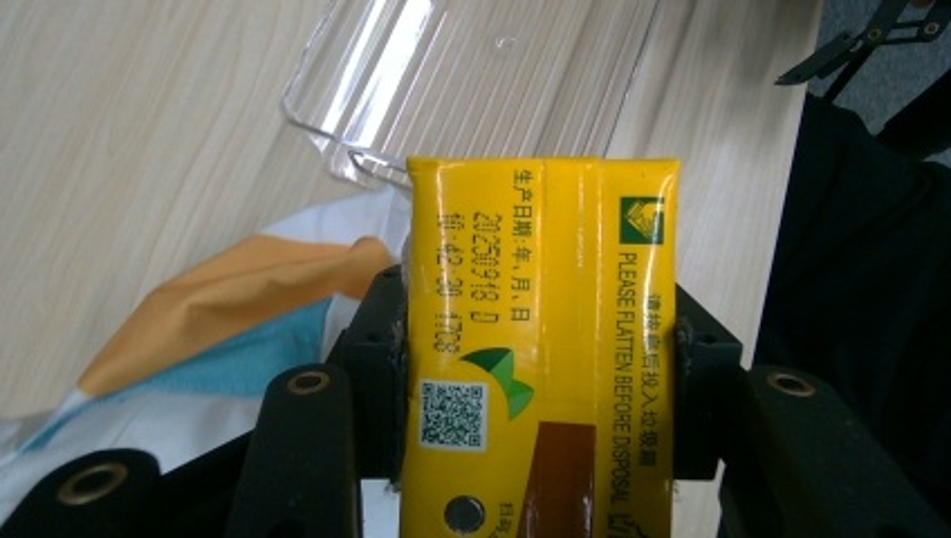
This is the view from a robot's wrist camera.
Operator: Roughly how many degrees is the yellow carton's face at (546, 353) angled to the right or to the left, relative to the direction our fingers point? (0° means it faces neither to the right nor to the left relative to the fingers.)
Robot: left by 1 deg
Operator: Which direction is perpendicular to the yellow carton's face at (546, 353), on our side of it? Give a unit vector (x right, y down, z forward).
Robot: (-0.02, -0.02, -1.00)
